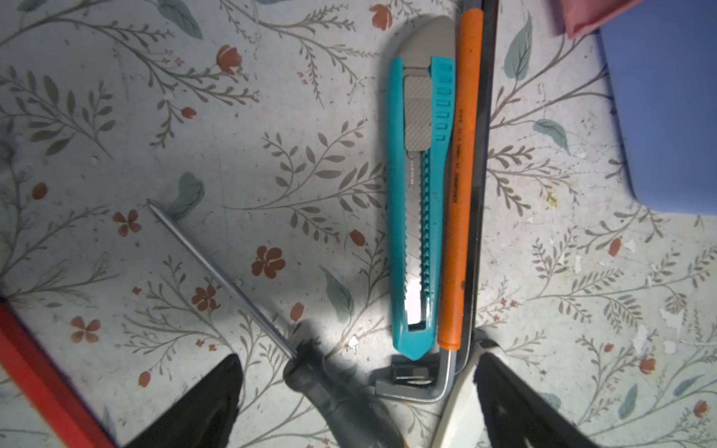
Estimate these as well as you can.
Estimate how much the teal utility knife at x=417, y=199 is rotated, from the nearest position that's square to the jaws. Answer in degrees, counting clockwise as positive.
1

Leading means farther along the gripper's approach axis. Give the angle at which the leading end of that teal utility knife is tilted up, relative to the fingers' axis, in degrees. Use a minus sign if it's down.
72

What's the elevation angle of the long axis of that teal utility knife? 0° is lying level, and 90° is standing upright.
3 degrees

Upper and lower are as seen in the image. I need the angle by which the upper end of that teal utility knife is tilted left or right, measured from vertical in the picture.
2 degrees right

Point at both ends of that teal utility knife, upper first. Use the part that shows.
x=424, y=18 and x=410, y=359

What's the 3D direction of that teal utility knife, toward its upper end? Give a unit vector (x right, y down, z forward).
[0.01, -0.99, -0.16]

